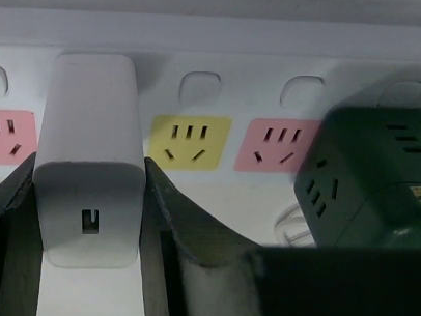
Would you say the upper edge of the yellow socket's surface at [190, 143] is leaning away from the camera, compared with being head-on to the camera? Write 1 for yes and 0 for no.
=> 0
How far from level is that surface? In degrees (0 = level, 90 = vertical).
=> 0°
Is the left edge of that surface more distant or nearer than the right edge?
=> Nearer
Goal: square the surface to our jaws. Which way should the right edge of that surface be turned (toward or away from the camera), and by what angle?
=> Turn it toward the camera by 2°
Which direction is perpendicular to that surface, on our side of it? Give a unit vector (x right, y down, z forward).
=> x=0.18, y=0.74, z=-0.65
